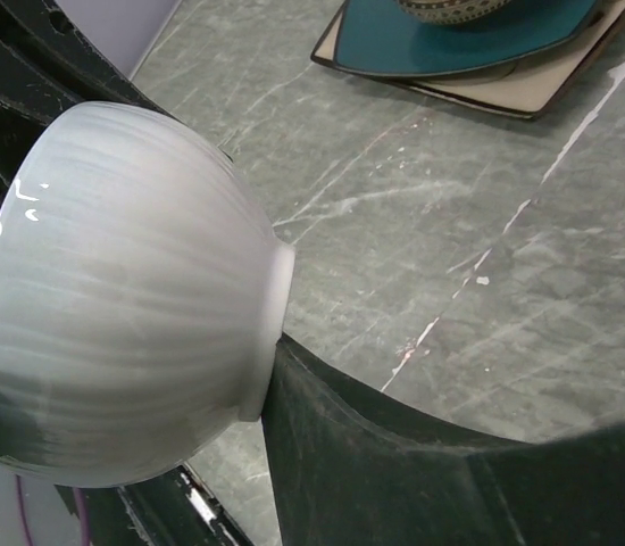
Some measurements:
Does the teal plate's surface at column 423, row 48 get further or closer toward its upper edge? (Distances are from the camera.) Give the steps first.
Normal (right, down, forward): (-0.36, -0.34, -0.87)
Result: Further

